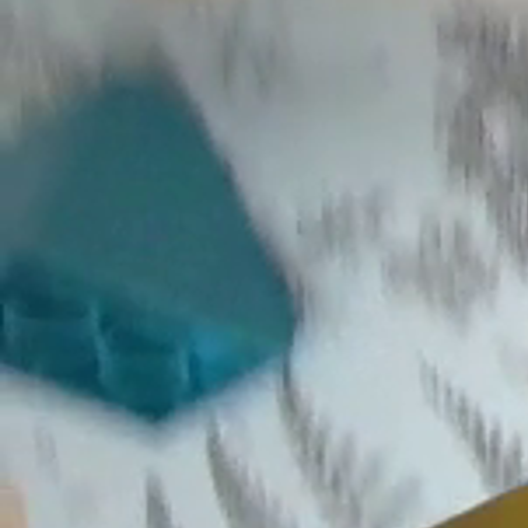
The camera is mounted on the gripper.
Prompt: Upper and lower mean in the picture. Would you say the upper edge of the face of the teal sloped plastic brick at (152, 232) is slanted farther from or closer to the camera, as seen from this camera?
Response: farther

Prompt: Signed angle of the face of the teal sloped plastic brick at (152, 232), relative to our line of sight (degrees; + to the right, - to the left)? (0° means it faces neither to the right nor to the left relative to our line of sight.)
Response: 36

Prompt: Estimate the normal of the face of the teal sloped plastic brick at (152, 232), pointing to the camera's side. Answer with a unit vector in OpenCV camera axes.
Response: x=0.58, y=-0.37, z=-0.72

